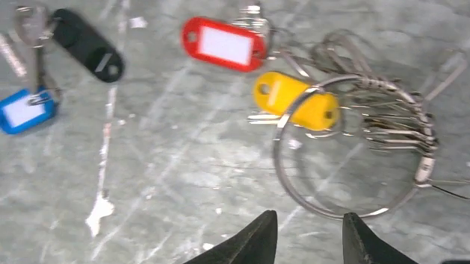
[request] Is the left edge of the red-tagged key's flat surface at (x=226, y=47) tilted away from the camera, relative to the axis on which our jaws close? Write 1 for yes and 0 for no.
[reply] 1
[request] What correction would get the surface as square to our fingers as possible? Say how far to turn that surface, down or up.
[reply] turn it 34 deg down
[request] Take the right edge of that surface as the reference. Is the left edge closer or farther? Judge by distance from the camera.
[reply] farther
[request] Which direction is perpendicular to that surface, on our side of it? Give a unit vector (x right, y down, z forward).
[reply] (-0.44, 0.14, -0.89)
